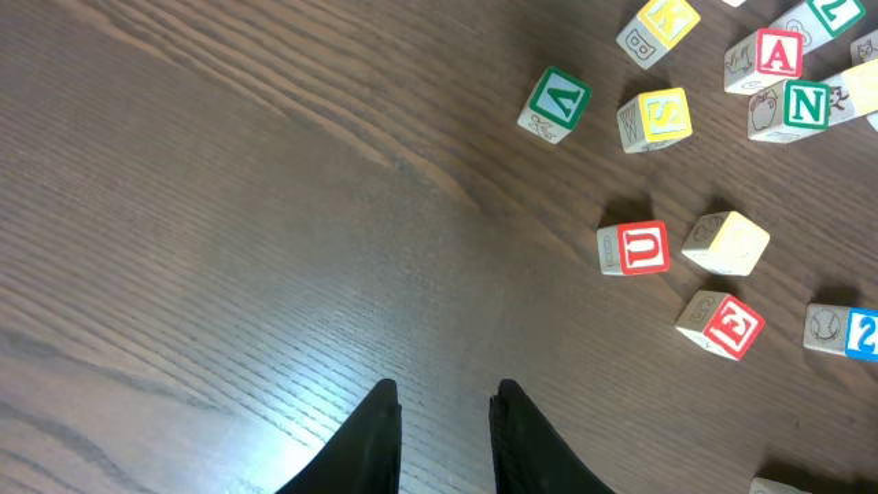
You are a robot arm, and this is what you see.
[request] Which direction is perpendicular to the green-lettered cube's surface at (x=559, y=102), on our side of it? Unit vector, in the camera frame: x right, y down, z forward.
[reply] [0.03, -0.04, -1.00]
